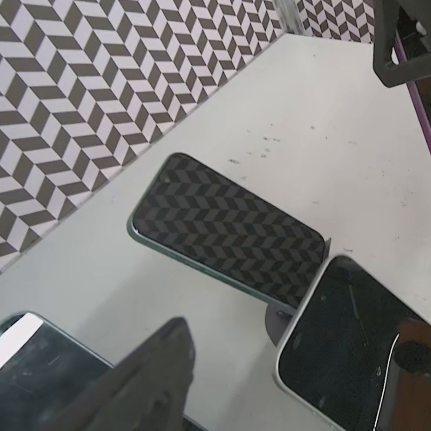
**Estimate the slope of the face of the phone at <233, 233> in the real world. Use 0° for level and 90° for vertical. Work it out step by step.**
Normal (right, down, forward): x=0.45, y=-0.36, z=-0.82
Up: x=-0.43, y=-0.62, z=-0.66
Result: 56 degrees

